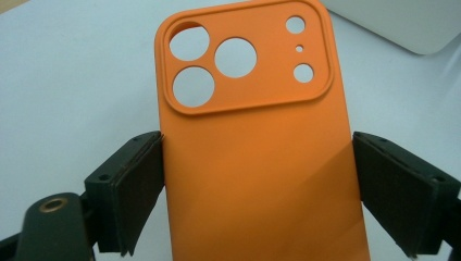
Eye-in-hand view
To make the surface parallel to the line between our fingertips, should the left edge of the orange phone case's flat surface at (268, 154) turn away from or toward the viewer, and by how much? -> Turn it 4° toward the viewer.
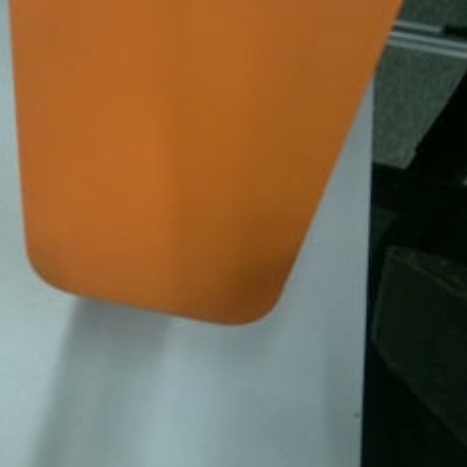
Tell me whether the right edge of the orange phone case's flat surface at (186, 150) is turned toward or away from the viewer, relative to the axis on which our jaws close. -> Toward the viewer.
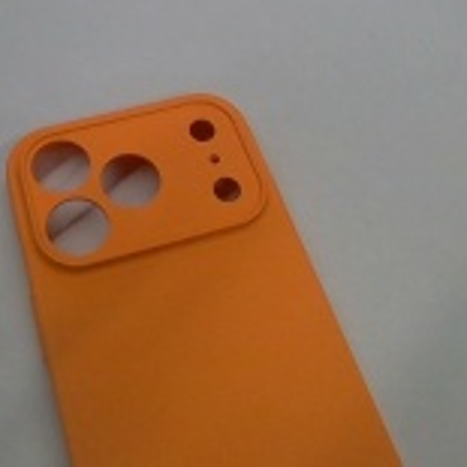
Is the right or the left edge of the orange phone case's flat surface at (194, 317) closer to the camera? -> The left edge.
